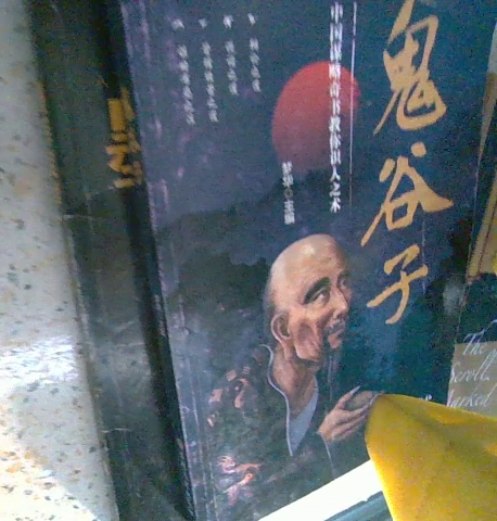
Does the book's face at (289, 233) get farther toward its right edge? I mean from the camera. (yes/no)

yes

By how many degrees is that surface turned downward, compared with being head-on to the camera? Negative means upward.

15

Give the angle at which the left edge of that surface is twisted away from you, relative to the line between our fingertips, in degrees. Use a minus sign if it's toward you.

-24

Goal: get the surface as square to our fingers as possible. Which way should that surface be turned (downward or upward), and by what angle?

turn it downward by 11°

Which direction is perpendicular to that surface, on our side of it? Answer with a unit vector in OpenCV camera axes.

(0.57, 0.25, -0.78)

